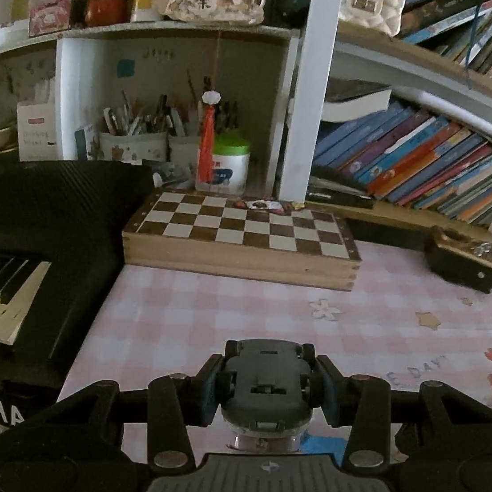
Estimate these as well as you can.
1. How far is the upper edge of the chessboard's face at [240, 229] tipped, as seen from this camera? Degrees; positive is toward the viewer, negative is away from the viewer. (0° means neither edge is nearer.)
-61
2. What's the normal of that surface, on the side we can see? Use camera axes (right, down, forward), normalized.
(0.11, -0.84, -0.53)
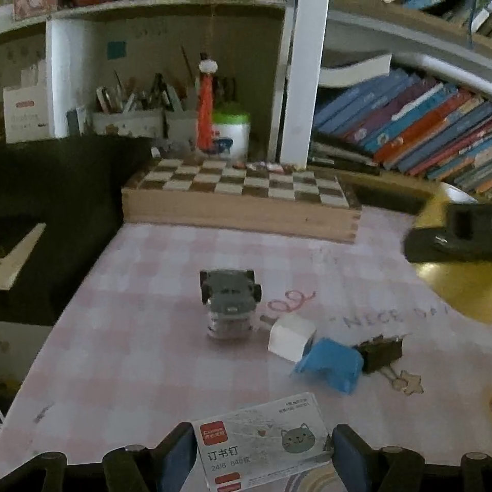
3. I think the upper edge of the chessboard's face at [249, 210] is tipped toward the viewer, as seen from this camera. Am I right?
yes
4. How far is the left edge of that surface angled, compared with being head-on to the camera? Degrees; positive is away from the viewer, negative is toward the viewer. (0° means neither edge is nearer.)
3
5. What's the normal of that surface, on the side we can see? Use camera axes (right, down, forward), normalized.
(-0.06, 0.38, -0.92)
